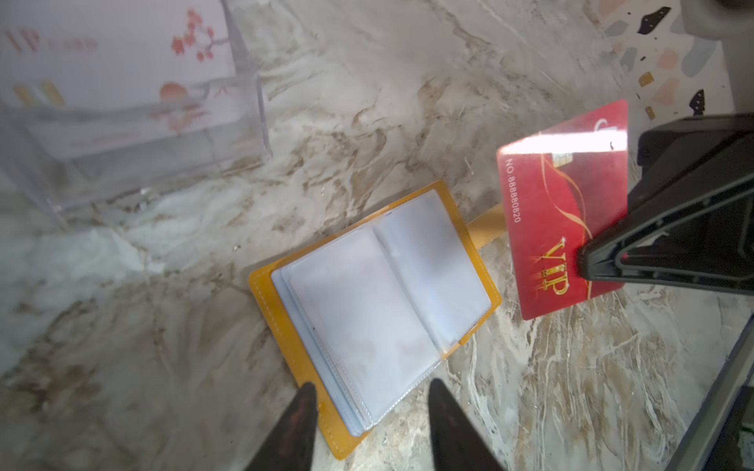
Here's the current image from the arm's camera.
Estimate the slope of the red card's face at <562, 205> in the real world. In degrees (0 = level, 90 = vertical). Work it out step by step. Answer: Normal (right, down, forward): [0.07, 0.29, -0.95]
Up: [0.41, -0.31, -0.86]
Result: 41 degrees
